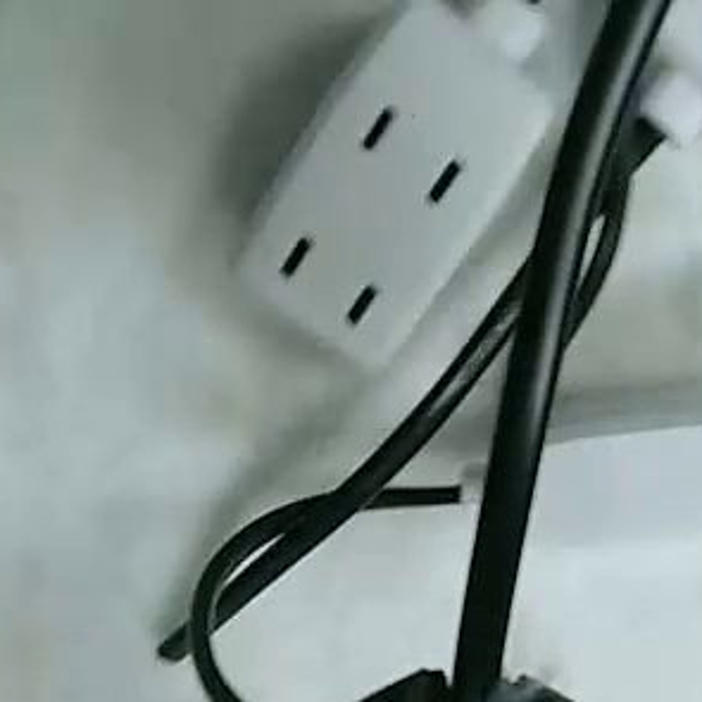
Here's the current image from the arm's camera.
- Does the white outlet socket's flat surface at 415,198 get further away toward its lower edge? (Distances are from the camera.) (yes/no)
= Yes.
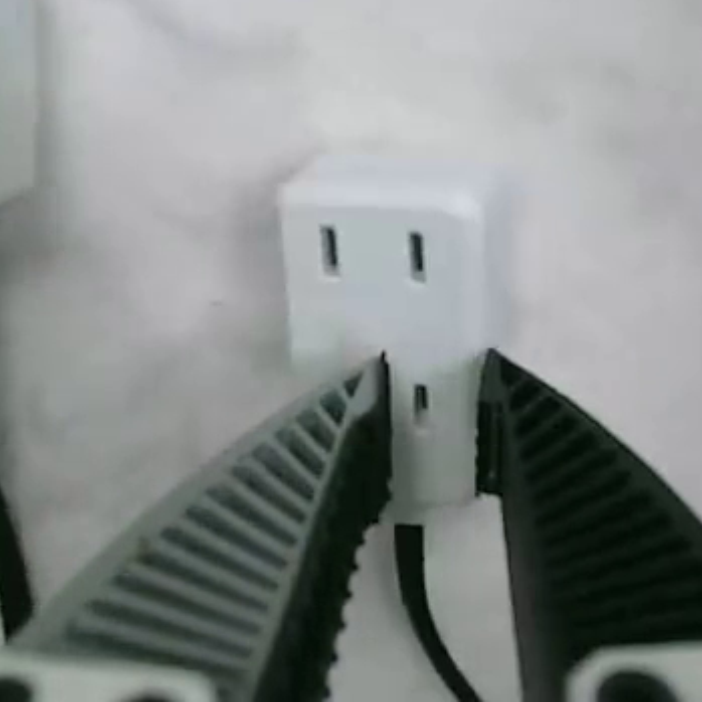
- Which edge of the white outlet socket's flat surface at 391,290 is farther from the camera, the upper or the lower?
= The lower edge.
